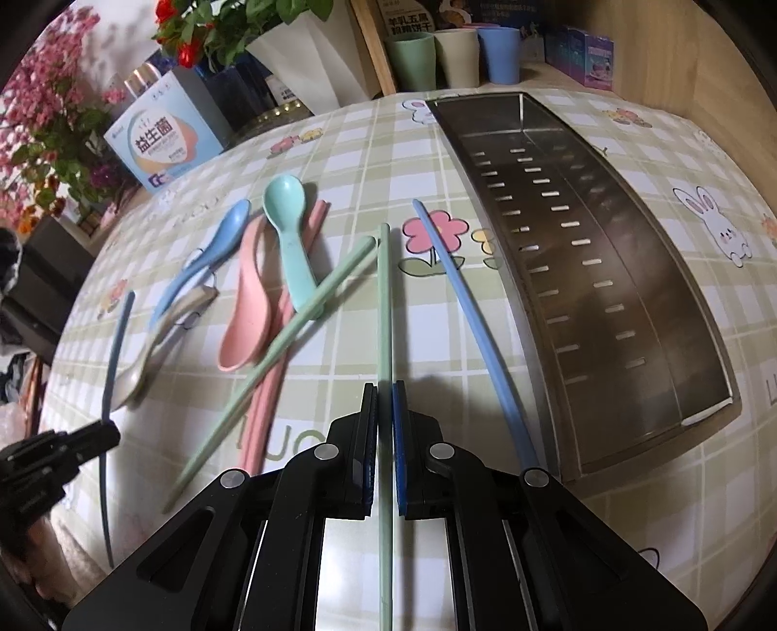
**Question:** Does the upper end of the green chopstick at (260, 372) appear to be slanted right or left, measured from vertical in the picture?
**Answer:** Right.

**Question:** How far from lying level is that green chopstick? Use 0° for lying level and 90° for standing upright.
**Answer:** 5 degrees.

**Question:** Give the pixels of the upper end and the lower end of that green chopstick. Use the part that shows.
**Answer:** (372, 236) and (165, 514)

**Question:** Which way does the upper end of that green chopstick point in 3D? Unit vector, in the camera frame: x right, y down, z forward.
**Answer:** [0.62, -0.77, 0.17]

